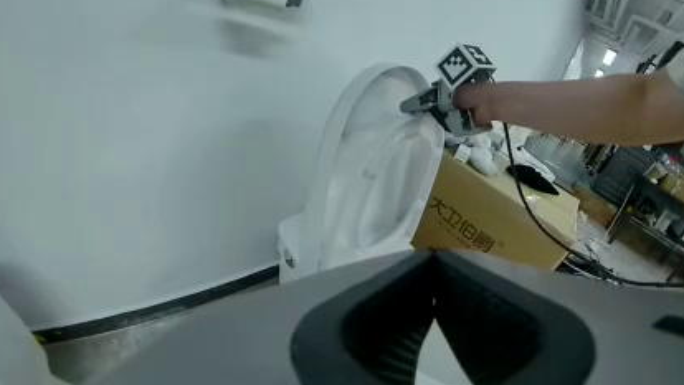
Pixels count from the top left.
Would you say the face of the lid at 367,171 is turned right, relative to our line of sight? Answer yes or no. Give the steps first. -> Normal (right, down, forward): x=0.59, y=0.49, z=-0.64
Result: Yes.
